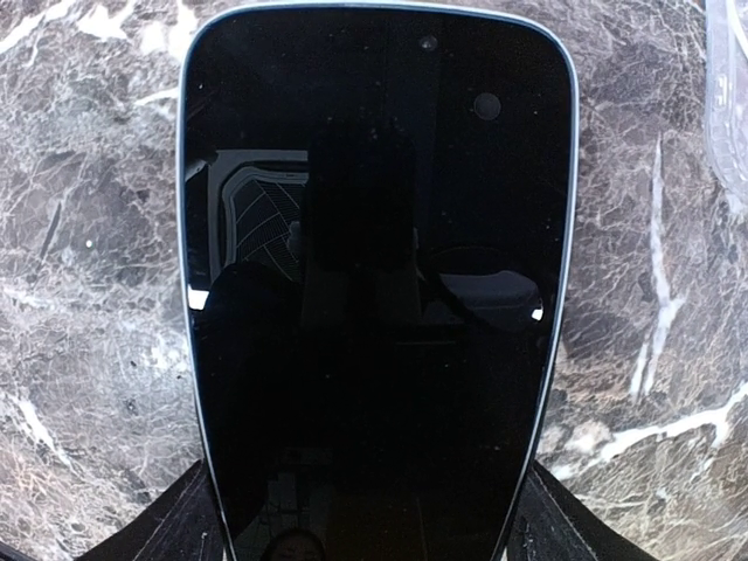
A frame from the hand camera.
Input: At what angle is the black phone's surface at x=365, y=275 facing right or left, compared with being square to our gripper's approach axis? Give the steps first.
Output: Normal (right, down, forward): (0.02, 0.15, -0.99)
Fingers: (-0.02, -0.43, 0.90)
Result: 0°
